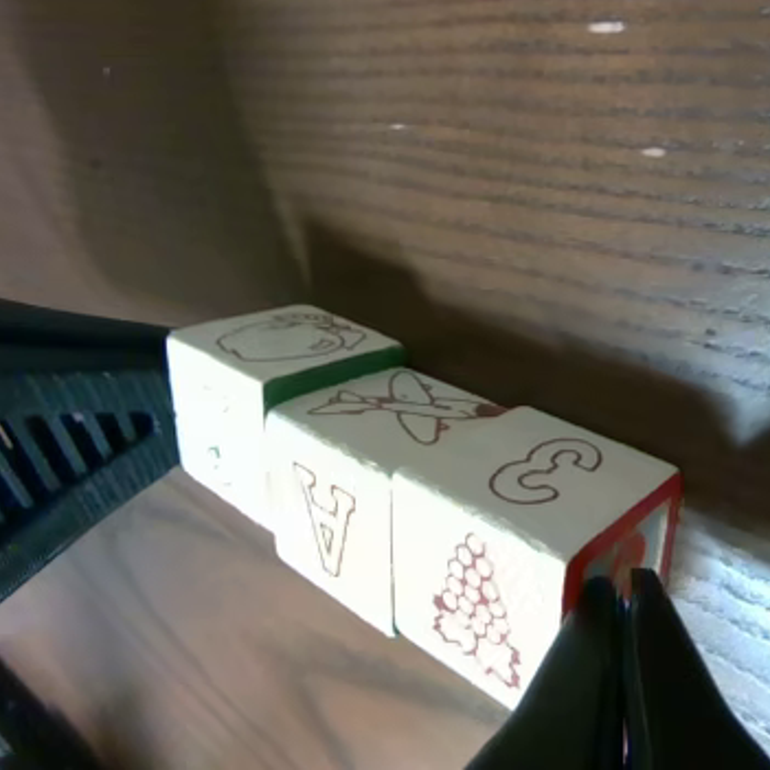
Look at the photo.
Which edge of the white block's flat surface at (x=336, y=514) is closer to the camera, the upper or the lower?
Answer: Upper
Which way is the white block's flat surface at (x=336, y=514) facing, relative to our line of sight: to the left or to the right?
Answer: Left
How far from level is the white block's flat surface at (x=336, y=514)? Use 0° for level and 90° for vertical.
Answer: 2°
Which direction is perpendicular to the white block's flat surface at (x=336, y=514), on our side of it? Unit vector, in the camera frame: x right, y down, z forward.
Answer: x=-0.76, y=0.24, z=-0.61
